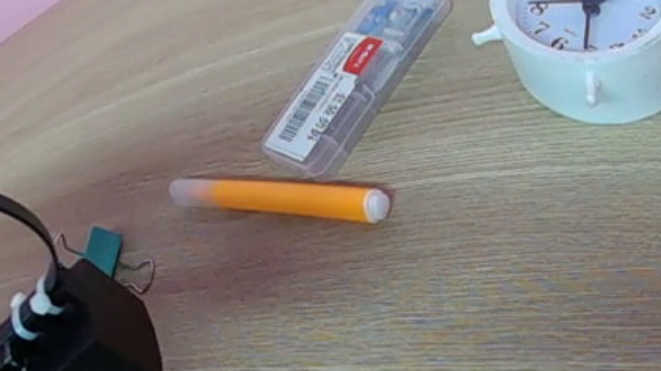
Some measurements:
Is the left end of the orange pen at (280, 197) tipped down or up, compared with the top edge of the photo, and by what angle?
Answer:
4 degrees up
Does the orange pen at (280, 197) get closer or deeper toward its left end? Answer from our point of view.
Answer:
deeper
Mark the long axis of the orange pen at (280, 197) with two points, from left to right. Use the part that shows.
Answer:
(169, 191) and (390, 207)
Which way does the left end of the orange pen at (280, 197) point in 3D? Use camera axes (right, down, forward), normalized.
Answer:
(-0.80, -0.06, 0.60)
